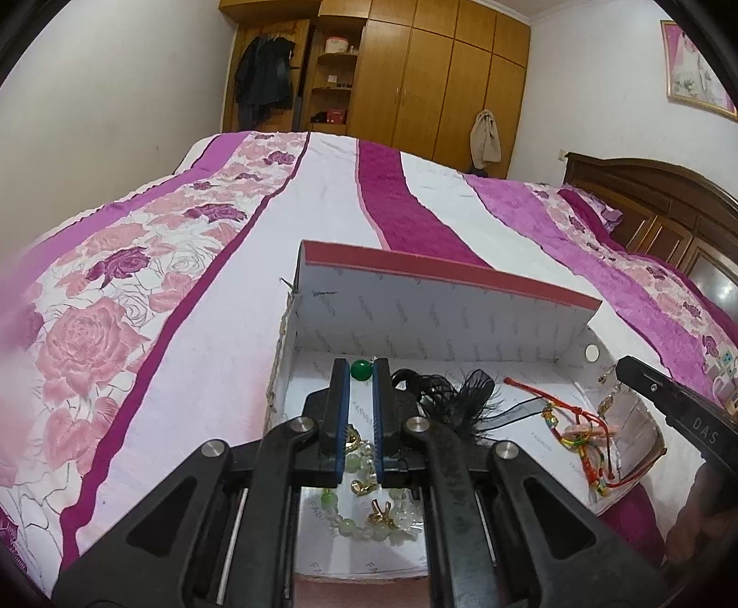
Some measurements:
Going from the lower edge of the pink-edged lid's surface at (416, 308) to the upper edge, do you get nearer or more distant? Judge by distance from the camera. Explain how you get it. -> Normal (right, down, forward): x=0.09, y=0.59, z=-0.80
Result: nearer
